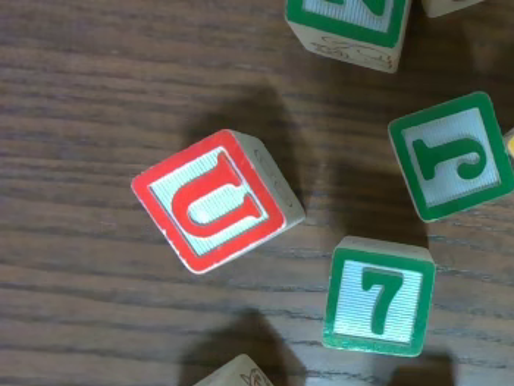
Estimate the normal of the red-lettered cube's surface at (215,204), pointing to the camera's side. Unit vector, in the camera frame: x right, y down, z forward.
[-0.28, 0.04, -0.96]
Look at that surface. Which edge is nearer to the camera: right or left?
right
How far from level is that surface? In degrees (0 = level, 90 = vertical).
2 deg
